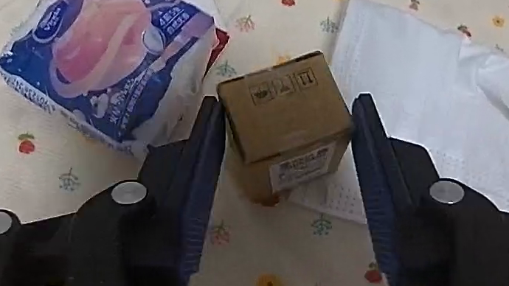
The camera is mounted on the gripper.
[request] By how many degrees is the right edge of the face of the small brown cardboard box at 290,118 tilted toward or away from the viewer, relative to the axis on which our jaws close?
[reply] 2 deg away.
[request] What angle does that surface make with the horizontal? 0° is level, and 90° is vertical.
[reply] 10 deg.
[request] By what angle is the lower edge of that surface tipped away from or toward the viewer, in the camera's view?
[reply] 18 deg toward.
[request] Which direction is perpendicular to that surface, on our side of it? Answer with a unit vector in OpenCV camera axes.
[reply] [0.00, -0.25, -0.97]
